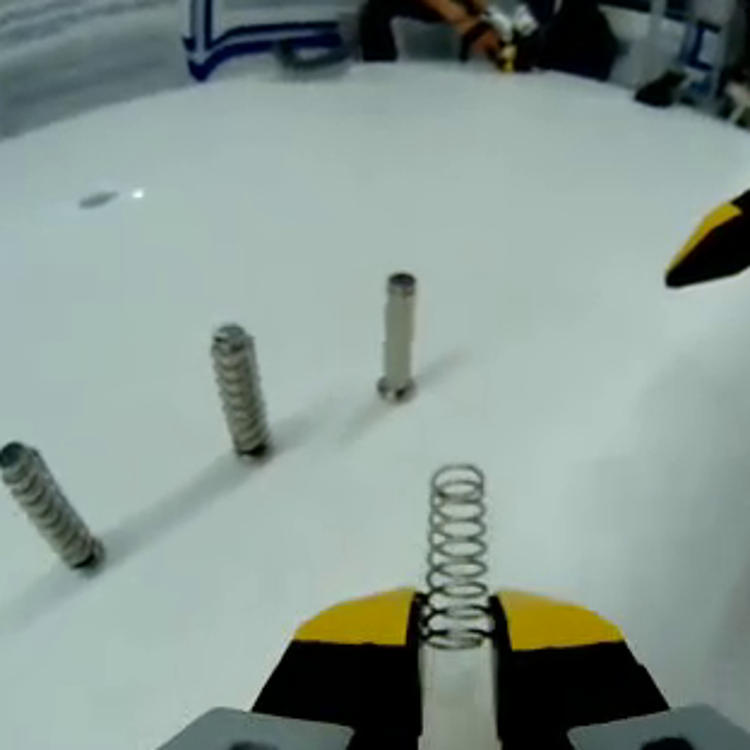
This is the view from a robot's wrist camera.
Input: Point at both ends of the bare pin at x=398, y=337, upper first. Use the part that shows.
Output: x=402, y=272 and x=394, y=402
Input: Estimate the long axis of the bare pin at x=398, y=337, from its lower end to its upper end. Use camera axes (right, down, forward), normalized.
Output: x=0.01, y=-0.75, z=-0.66
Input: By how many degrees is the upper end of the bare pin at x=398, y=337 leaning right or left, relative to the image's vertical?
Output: 3 deg right
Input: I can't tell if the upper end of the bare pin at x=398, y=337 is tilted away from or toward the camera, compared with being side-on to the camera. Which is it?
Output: toward
